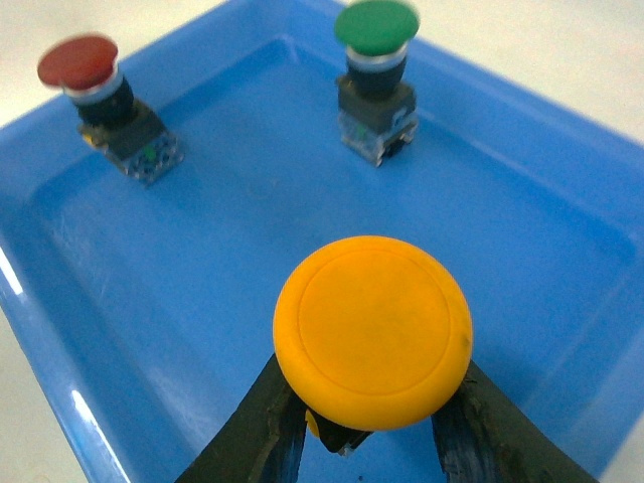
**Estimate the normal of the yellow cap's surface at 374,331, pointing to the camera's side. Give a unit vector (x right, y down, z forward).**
x=-0.02, y=-0.54, z=-0.84

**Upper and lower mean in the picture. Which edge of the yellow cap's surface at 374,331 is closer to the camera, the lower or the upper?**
Lower.

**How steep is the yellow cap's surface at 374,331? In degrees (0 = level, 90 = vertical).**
6 degrees.

